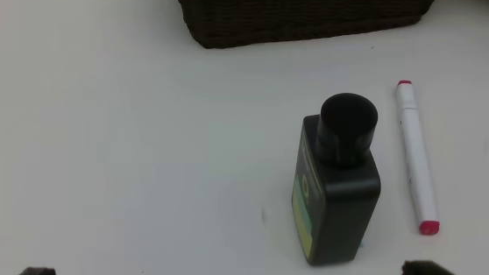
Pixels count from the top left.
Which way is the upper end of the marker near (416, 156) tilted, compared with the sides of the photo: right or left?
Left.
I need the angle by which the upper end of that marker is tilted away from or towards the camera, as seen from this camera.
Away from the camera by 36 deg.
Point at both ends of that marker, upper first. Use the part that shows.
(402, 80) and (430, 234)
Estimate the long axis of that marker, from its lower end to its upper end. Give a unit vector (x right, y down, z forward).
(0.05, -0.78, 0.62)
